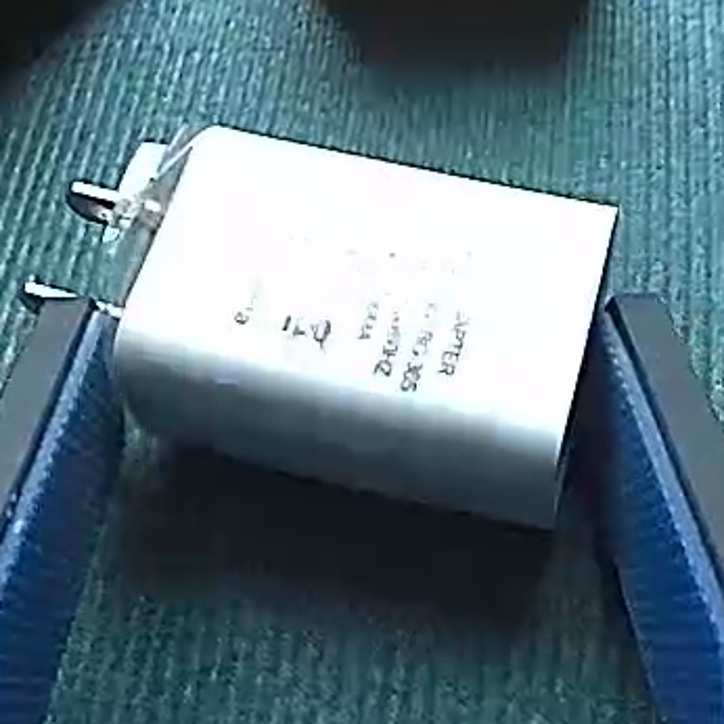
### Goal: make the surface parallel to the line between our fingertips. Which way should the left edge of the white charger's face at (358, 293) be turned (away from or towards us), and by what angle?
Turn it towards us by 6°

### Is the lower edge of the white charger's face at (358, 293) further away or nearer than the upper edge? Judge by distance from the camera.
Nearer

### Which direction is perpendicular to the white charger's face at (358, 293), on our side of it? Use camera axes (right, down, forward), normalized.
[-0.11, -0.37, -0.92]

